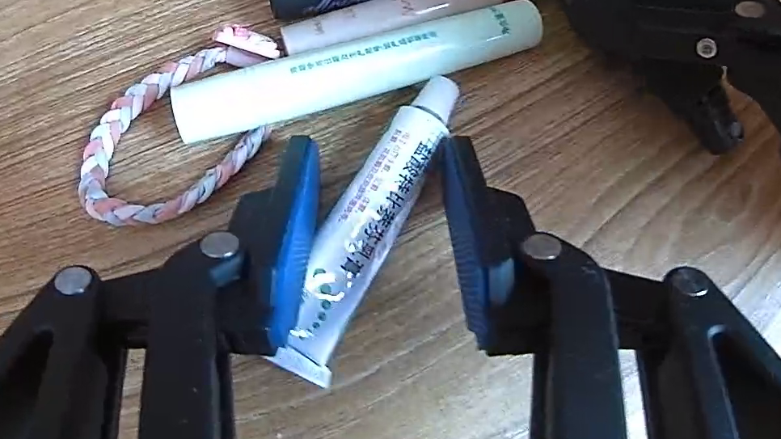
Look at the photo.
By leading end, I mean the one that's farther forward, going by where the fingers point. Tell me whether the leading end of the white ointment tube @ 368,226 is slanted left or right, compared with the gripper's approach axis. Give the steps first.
Ends: upper 440,75; lower 292,373
Axis, lower to upper (right, down, forward): [0.41, -0.88, 0.24]
Fingers: [-0.02, -0.61, 0.79]
Result: Right
